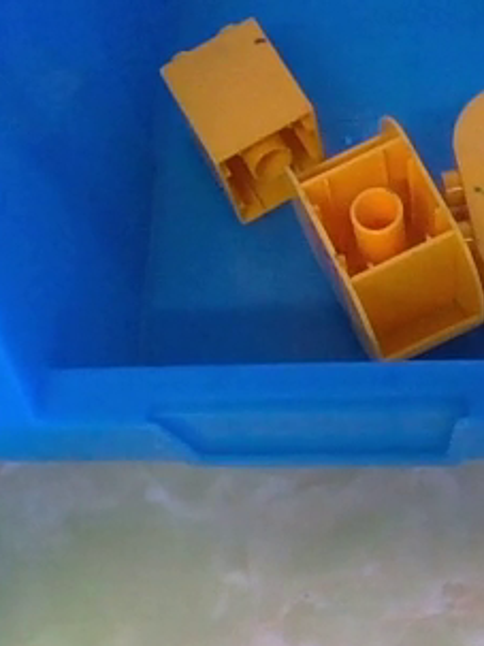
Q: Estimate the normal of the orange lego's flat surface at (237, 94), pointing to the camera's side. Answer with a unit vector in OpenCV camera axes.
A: [-0.24, -0.41, -0.88]
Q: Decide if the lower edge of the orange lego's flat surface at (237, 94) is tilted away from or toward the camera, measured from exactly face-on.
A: Toward
